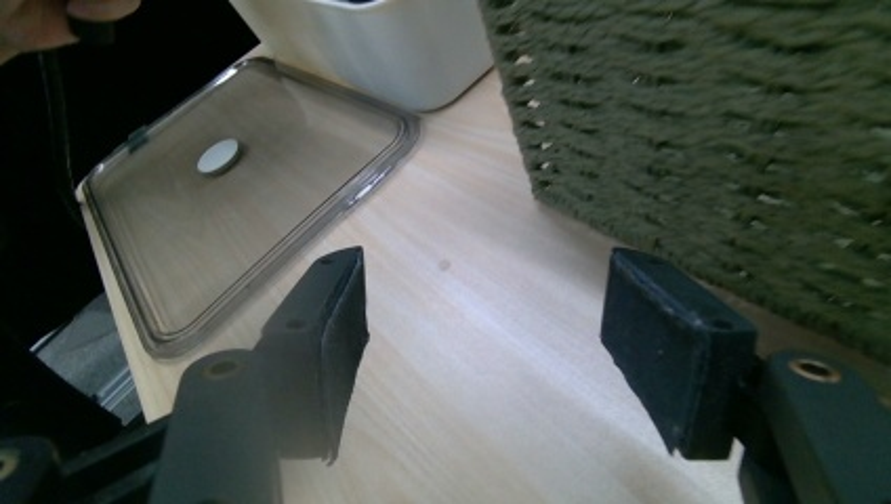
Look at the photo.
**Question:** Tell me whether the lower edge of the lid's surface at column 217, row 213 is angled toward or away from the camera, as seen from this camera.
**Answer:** toward the camera

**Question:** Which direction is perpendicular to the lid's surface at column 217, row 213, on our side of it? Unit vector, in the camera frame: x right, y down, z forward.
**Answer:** x=-0.34, y=-0.59, z=-0.73

